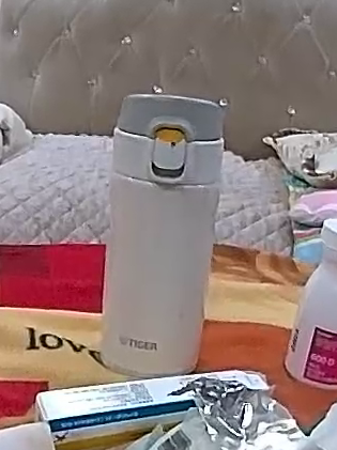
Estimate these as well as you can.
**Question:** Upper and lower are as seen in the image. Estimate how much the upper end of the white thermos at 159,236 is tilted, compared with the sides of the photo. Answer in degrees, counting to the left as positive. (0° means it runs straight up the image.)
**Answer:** -6

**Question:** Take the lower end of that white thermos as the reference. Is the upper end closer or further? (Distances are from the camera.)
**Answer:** closer

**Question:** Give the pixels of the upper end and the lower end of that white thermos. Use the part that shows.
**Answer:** 173,94 and 143,379

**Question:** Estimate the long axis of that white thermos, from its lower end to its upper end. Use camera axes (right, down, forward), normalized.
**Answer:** x=0.11, y=-0.94, z=-0.33

